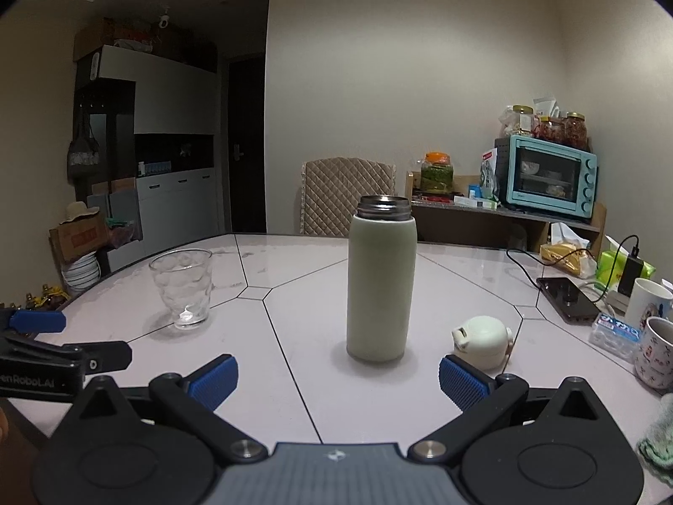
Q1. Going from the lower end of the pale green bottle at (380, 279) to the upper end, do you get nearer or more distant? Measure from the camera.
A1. Nearer

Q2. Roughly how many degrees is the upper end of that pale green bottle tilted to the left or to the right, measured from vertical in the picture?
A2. 4° to the right

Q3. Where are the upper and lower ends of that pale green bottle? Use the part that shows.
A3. (386, 194) and (373, 363)

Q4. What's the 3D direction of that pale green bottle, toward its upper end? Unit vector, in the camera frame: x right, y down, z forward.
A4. [0.02, -0.96, -0.27]

